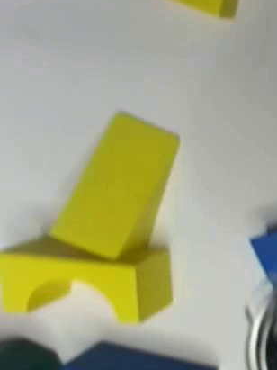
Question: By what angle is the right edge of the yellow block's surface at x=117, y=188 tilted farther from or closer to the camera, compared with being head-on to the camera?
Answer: 23° closer

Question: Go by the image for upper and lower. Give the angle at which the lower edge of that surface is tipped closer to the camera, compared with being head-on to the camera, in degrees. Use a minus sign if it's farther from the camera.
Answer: 8

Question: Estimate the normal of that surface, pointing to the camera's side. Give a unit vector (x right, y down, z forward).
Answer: x=-0.37, y=-0.13, z=-0.92

